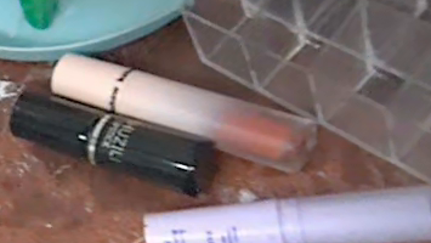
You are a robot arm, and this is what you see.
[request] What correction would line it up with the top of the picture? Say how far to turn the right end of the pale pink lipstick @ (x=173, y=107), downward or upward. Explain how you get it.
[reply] Ends: right (x=311, y=152); left (x=53, y=68)
Result: turn it upward by 18°
